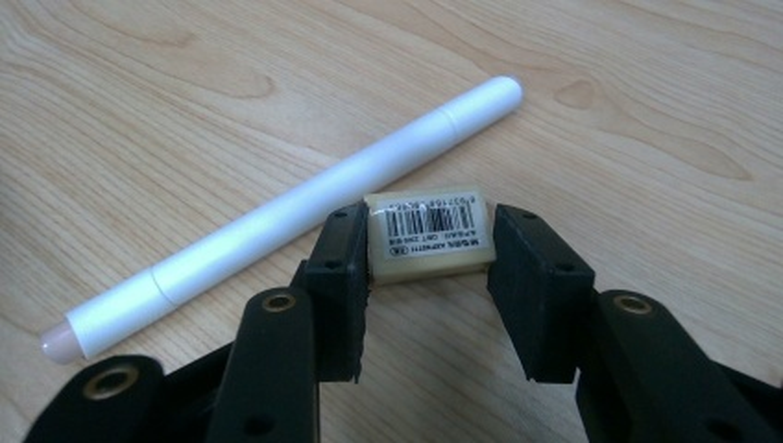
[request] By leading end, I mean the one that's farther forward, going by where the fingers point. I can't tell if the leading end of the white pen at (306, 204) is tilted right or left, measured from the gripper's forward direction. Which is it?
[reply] Right.
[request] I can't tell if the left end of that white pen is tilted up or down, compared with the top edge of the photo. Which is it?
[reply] Down.
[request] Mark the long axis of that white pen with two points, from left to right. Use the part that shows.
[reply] (46, 353) and (519, 83)
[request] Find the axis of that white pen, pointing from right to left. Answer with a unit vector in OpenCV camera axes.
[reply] [-0.82, 0.51, -0.24]
